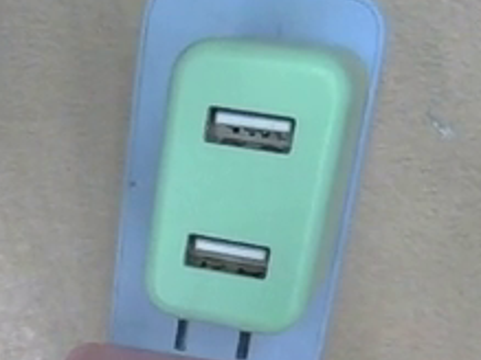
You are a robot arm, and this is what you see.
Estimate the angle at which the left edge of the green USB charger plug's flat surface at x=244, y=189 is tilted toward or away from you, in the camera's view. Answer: Away from me by 7 degrees
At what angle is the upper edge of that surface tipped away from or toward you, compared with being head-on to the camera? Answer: Toward me by 6 degrees
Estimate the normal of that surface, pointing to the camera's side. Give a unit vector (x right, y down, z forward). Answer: (-0.13, 0.10, -0.99)
